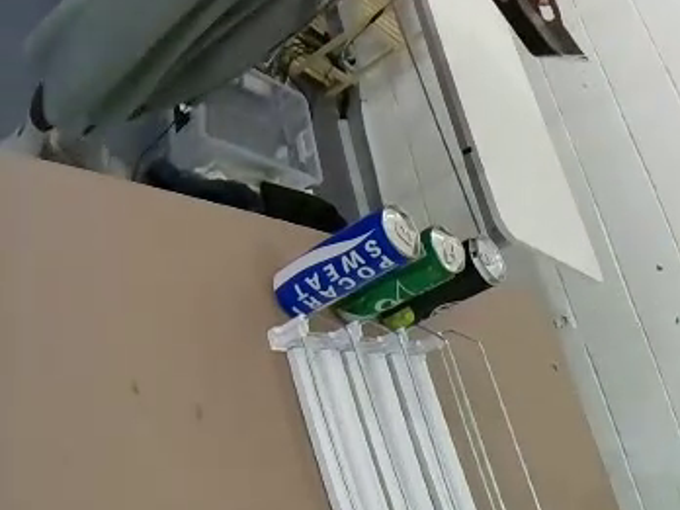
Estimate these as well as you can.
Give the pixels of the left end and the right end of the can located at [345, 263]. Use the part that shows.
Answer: [278, 304] and [414, 225]
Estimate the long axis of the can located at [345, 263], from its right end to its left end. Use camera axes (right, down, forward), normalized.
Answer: [-0.77, 0.43, 0.48]
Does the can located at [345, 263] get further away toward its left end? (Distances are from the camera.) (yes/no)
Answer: yes
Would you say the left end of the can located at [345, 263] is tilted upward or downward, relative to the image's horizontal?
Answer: down
